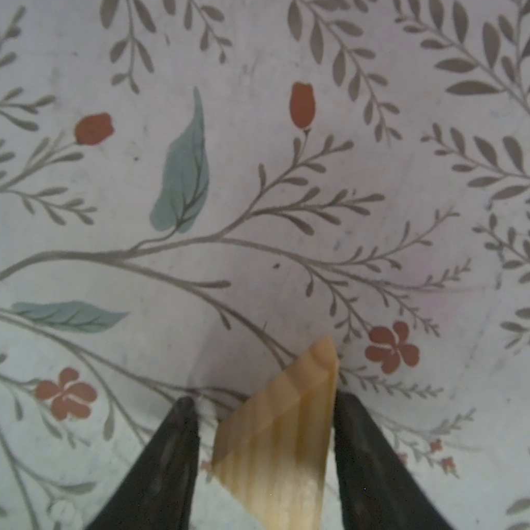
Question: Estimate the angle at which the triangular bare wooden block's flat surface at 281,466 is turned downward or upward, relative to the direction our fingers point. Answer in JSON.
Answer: {"direction": "up", "degrees": 19}

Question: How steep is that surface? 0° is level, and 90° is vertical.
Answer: 4°

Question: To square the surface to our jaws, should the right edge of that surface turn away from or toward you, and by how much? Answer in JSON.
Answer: {"turn": "away", "degrees": 1}

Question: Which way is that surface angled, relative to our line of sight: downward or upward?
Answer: Down

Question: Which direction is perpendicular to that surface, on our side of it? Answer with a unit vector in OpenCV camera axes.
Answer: (-0.02, 0.25, -0.97)

